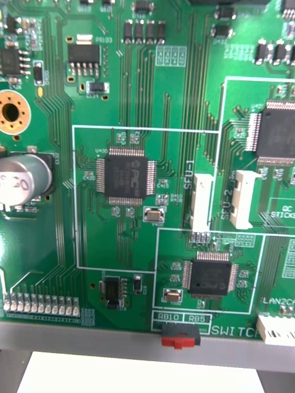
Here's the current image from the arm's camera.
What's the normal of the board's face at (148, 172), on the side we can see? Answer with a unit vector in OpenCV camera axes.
[-0.04, 0.27, -0.96]
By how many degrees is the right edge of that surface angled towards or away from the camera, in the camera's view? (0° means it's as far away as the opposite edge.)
2° towards the camera
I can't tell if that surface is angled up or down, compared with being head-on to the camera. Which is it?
Down
